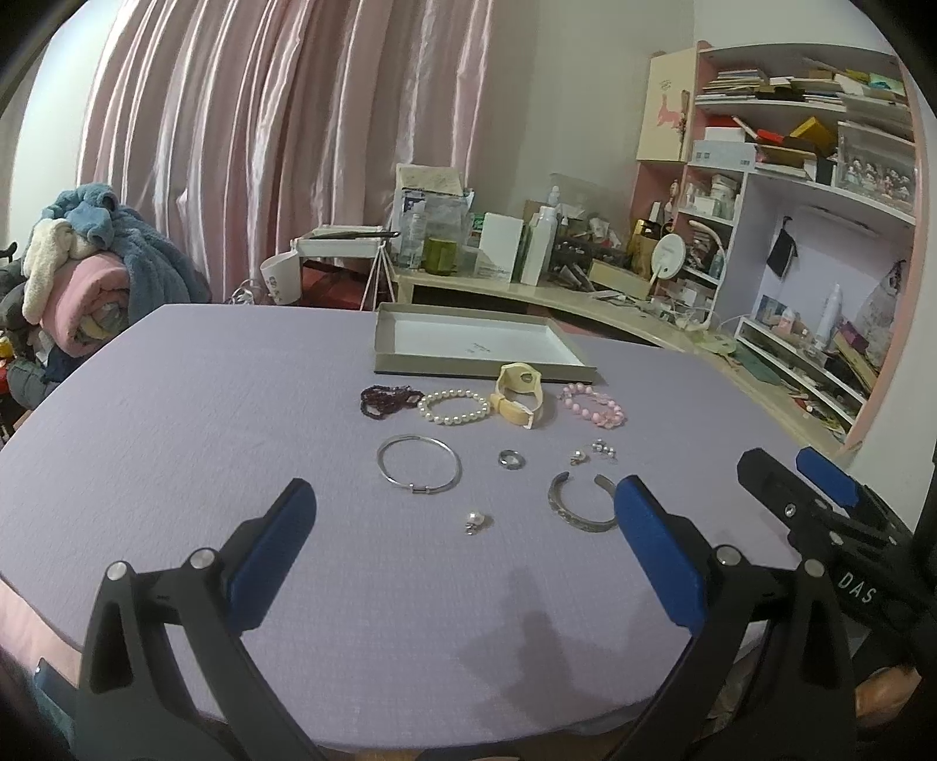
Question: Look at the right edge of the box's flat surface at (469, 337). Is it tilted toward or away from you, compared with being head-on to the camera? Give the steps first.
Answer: Normal (right, down, forward): x=0.17, y=-0.85, z=-0.50
Result: away

